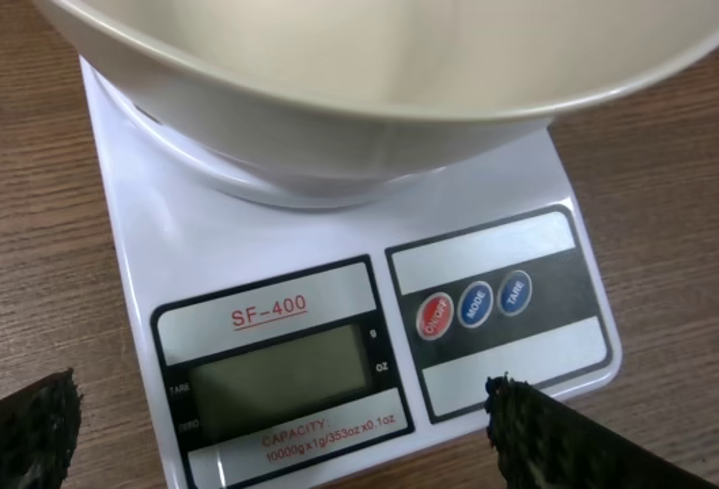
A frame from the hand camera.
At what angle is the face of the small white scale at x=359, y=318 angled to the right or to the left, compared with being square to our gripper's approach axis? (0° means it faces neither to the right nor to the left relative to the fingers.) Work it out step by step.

Normal (right, down, forward): [0.28, -0.14, -0.95]
Fingers: [-0.13, -0.44, 0.89]
Result: Right by 9°.

